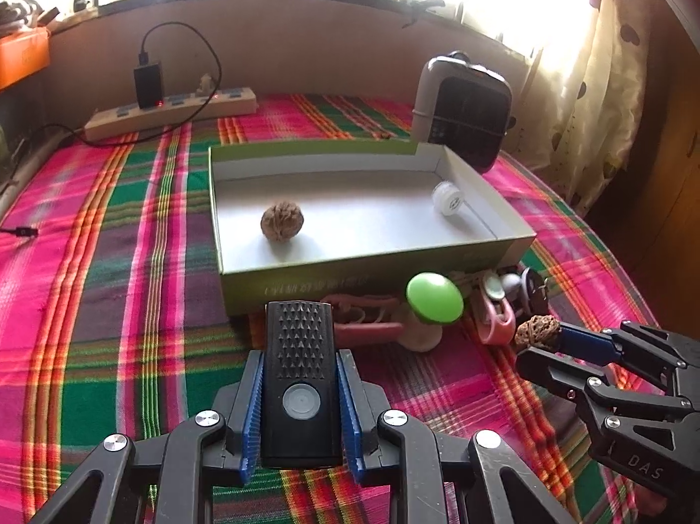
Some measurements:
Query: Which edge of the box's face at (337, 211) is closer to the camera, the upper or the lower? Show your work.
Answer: Normal (right, down, forward): x=0.20, y=-0.69, z=-0.70
Result: the lower edge
